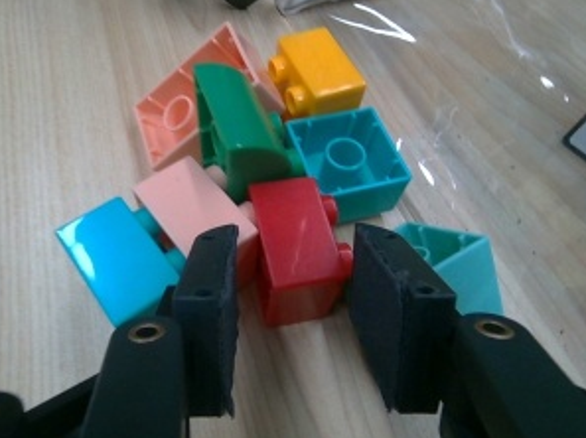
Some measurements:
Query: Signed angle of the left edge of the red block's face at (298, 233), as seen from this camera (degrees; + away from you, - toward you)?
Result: -11
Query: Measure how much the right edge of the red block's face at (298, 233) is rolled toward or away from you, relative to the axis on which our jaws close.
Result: 5 deg away.
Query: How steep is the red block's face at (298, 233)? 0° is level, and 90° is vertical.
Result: 3 deg.
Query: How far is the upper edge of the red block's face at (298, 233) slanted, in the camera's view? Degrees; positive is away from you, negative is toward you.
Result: 27
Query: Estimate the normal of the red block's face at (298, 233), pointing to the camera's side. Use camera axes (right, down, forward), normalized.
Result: [0.16, -0.47, -0.87]
